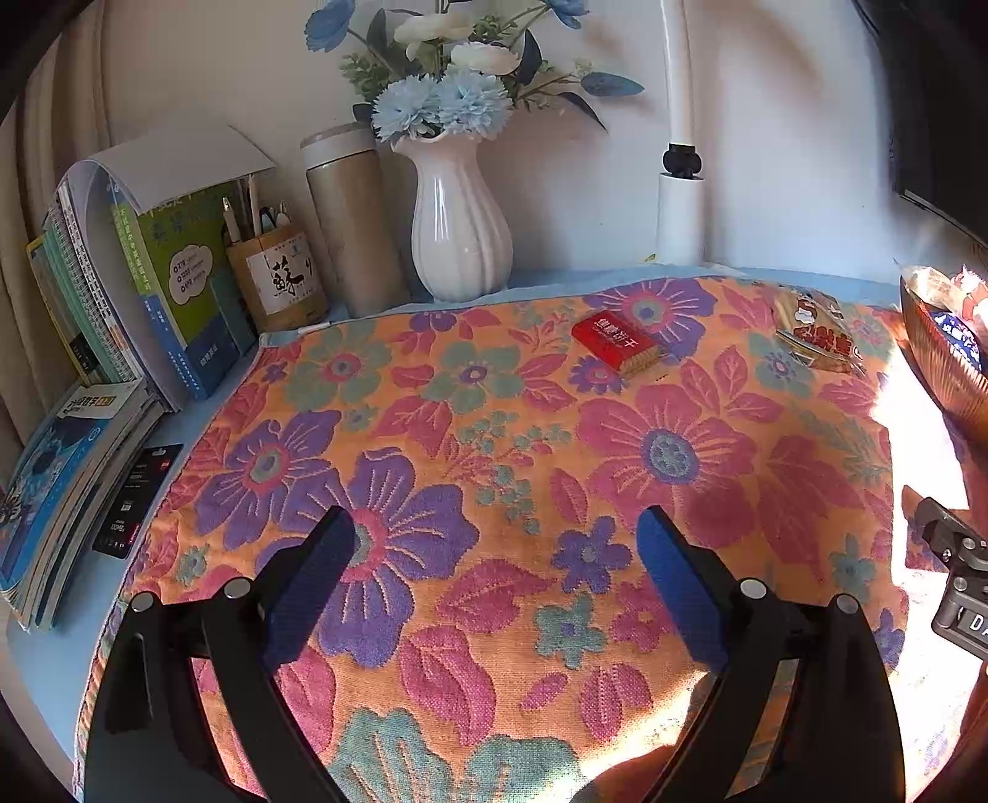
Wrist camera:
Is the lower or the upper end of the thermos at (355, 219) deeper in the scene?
lower
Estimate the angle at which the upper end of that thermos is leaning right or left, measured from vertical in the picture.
left by 14°
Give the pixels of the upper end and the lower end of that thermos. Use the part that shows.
(335, 127) and (380, 312)
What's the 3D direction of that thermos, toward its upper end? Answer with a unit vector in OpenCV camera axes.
(-0.10, -0.74, -0.66)
